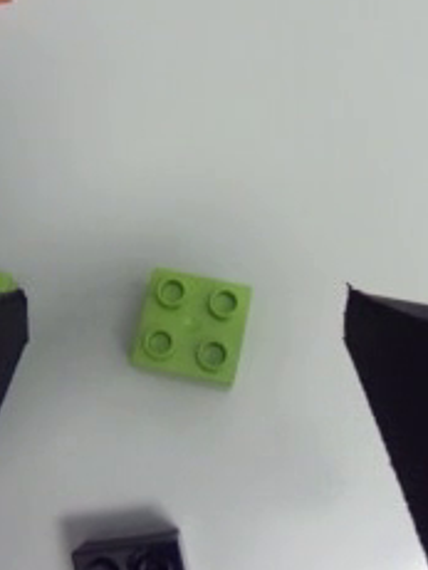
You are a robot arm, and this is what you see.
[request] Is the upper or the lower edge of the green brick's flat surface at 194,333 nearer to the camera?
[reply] the lower edge
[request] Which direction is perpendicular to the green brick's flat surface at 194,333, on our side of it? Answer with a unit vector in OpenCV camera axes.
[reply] (0.03, -0.25, -0.97)
